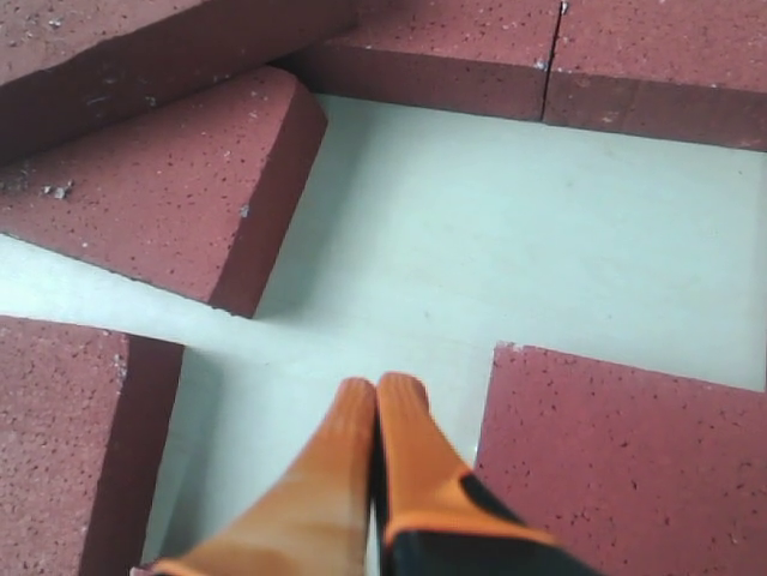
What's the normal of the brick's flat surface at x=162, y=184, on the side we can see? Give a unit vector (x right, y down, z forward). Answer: [-0.20, -0.22, -0.95]
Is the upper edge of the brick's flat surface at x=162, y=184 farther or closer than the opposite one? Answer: farther
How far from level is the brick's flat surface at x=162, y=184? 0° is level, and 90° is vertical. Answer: 1°
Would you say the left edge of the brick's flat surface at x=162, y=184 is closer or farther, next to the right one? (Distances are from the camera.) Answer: farther
